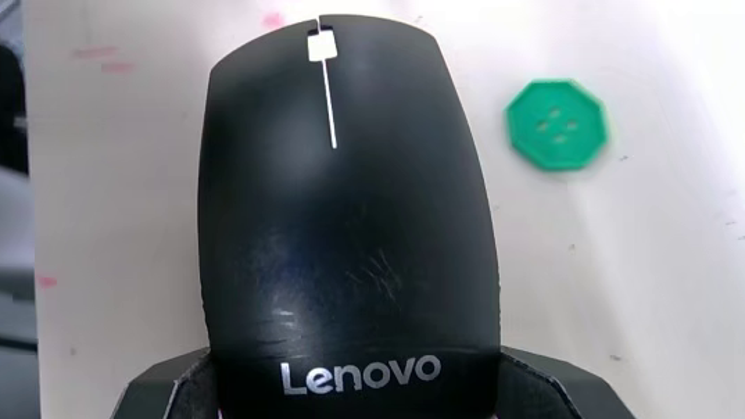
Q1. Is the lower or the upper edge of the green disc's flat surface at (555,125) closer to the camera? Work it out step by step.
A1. Normal (right, down, forward): (0.10, -0.41, -0.91)
Result: Lower.

